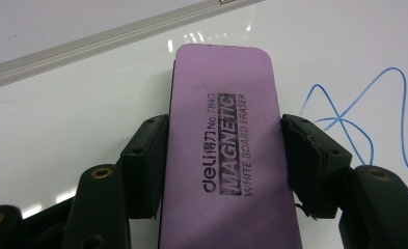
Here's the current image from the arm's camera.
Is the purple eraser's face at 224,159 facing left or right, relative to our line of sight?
Right.
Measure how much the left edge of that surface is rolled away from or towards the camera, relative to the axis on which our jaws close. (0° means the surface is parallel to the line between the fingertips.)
4 degrees towards.
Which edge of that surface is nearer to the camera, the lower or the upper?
Lower.
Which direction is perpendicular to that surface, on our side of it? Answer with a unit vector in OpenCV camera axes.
(0.07, -0.42, -0.90)
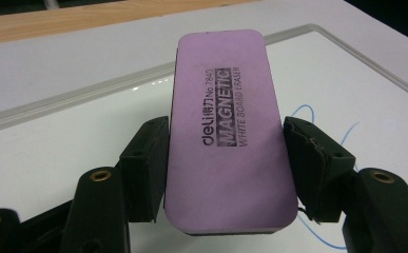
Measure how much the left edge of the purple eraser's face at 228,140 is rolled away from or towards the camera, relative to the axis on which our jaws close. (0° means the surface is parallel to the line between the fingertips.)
1 degree away.
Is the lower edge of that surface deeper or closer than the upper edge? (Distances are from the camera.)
Closer.
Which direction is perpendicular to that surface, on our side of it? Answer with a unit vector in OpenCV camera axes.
(-0.02, -0.47, -0.88)
